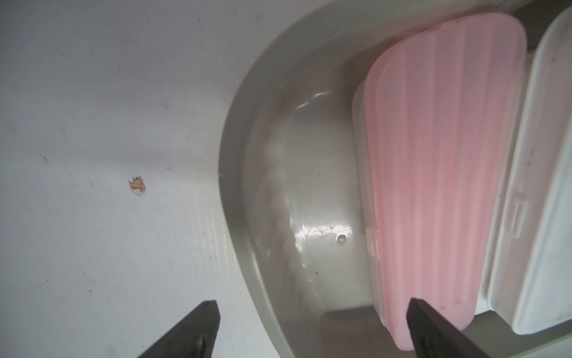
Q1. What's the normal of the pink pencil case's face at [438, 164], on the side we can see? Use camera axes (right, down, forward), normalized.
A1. (0.12, 0.35, -0.93)

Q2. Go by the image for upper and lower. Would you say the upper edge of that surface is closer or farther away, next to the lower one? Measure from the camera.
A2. closer

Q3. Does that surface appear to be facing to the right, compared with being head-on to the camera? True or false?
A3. true

